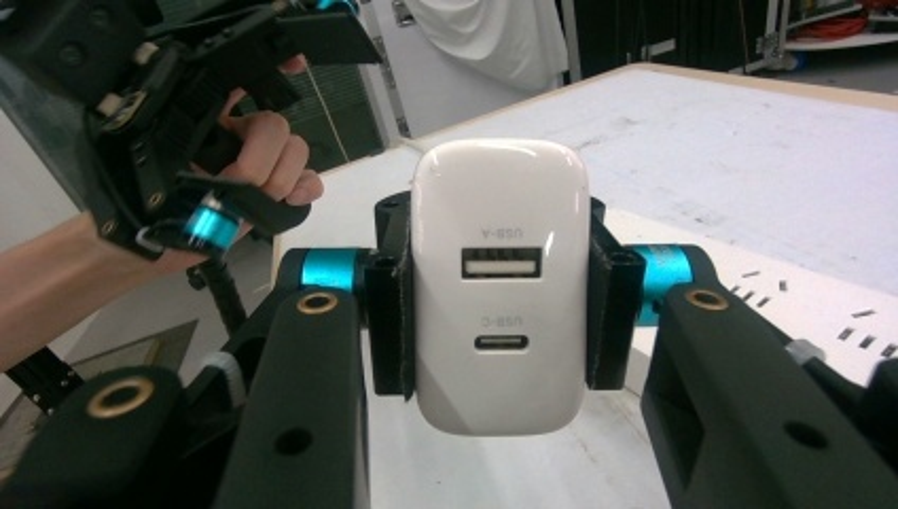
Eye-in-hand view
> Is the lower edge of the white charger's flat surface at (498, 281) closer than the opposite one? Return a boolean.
false
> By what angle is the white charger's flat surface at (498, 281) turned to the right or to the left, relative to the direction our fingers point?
4 deg left
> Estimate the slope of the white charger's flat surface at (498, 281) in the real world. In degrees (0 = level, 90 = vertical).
64 deg
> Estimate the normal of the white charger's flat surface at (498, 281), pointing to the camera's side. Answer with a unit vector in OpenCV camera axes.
x=-0.06, y=0.11, z=-0.99
